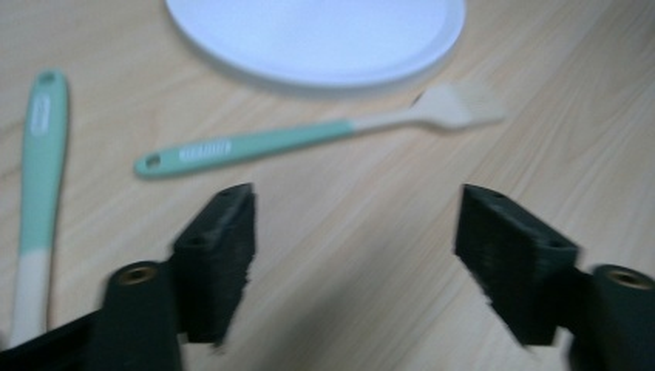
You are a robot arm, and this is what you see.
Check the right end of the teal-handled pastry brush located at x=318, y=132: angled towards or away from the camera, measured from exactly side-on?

away

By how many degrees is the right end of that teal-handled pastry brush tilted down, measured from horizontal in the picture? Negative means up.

-11

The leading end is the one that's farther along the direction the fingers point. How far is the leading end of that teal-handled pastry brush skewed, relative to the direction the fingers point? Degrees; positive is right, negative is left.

72

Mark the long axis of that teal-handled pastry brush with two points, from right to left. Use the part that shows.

x=504, y=96 and x=134, y=169

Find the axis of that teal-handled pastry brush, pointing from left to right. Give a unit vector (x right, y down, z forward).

(0.94, -0.22, 0.24)

